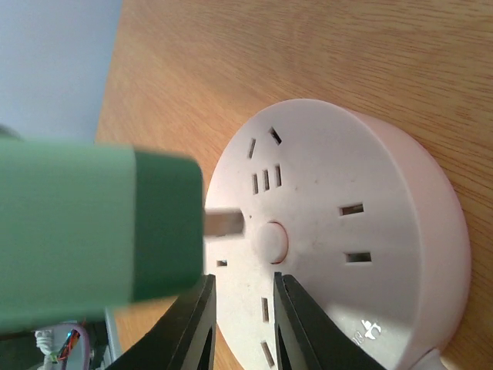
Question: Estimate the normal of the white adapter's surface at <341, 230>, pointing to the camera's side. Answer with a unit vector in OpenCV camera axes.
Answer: [-0.77, -0.04, -0.64]

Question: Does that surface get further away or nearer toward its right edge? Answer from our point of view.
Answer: nearer

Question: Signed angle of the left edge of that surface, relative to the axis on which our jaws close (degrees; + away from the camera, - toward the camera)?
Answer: 50

